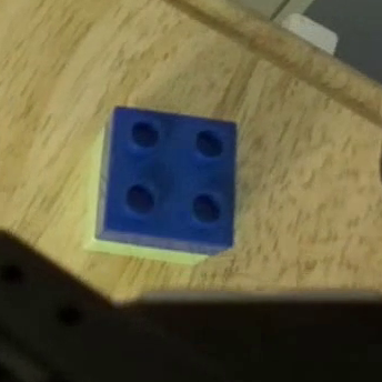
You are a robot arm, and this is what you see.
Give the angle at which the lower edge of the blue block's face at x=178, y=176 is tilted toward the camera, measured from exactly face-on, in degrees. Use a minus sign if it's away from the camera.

10

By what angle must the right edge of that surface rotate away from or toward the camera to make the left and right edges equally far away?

Turn it 5 deg toward the camera

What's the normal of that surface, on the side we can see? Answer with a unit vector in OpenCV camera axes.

(0.10, -0.15, -0.98)

